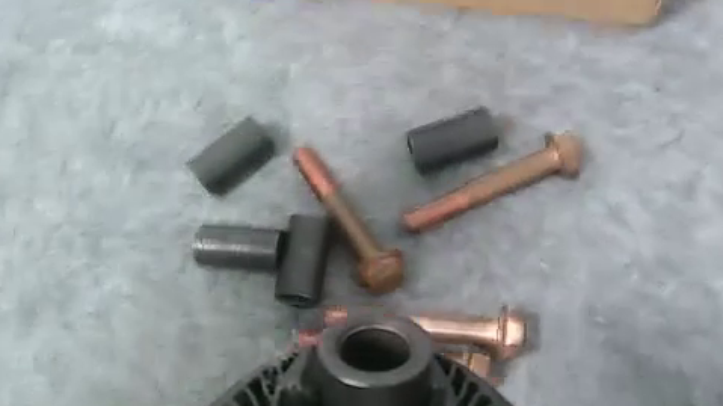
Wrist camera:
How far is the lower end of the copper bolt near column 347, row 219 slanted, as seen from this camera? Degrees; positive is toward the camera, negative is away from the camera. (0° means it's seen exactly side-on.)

35

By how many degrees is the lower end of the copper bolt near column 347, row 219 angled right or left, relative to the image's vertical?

34 degrees right

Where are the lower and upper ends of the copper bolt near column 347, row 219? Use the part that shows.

column 394, row 289 and column 298, row 148

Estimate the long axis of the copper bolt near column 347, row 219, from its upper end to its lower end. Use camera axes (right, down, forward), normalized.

[0.47, 0.67, -0.57]

